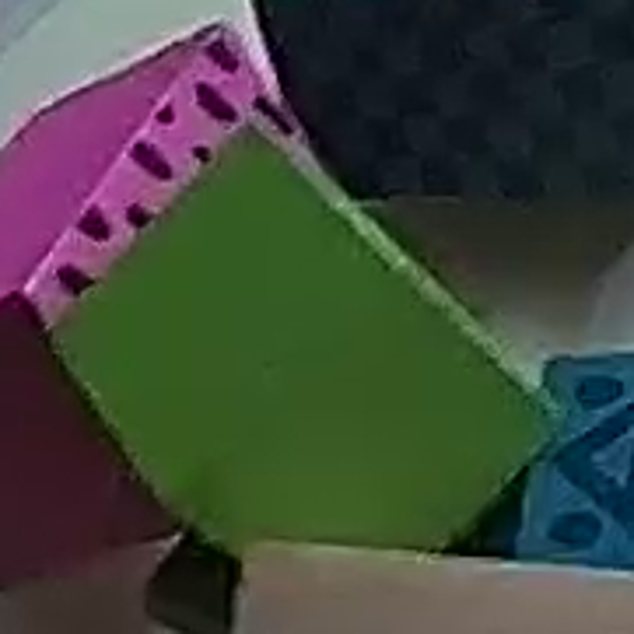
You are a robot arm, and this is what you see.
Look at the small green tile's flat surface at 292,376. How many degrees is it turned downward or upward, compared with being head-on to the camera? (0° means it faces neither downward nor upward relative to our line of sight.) Downward by 3°
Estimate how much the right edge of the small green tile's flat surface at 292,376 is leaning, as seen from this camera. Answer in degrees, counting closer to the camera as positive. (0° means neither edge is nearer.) 5
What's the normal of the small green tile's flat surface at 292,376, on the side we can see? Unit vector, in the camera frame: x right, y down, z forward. (-0.07, 0.03, -1.00)
